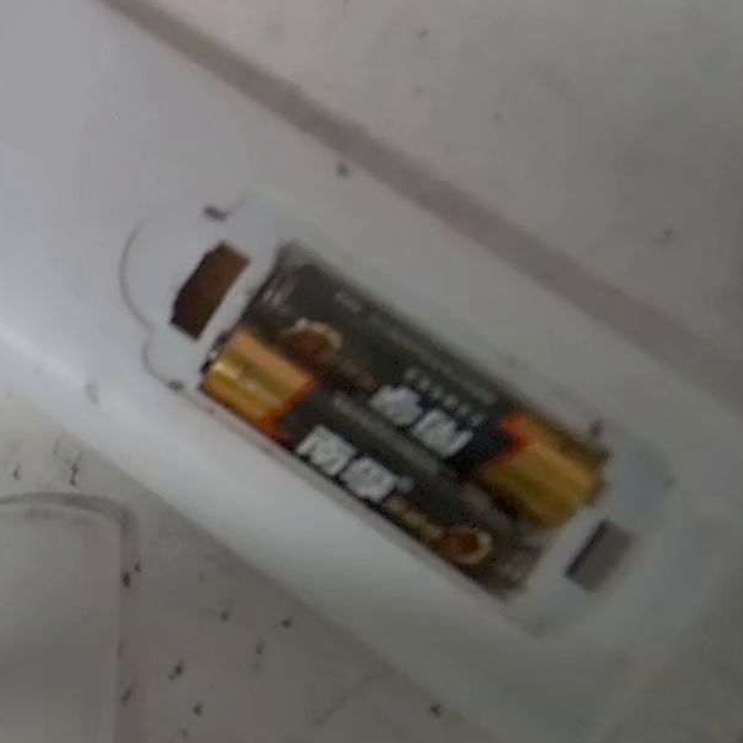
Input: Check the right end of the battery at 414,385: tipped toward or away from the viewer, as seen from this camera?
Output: away
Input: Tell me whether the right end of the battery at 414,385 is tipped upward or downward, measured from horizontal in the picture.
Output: down
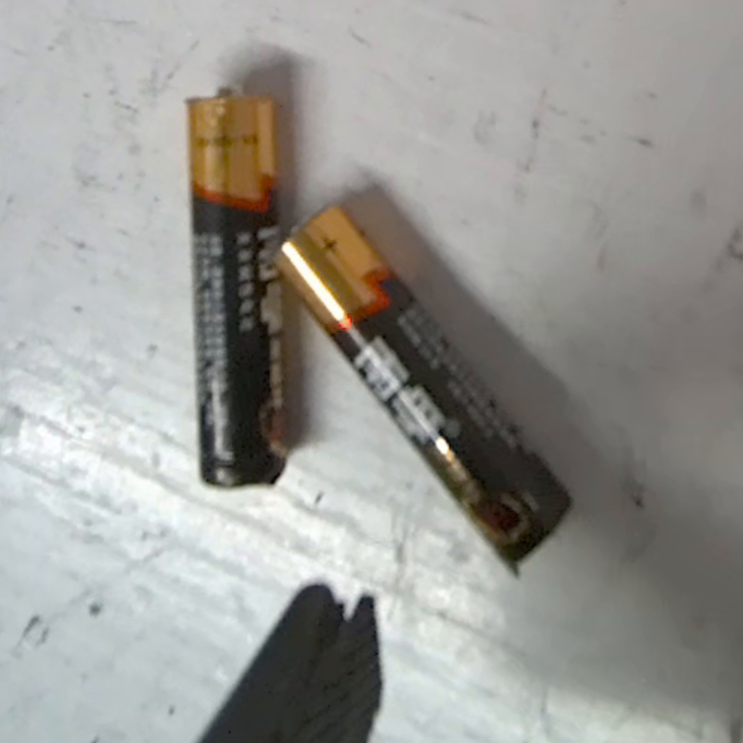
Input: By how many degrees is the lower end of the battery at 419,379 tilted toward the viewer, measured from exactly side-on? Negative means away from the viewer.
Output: -2
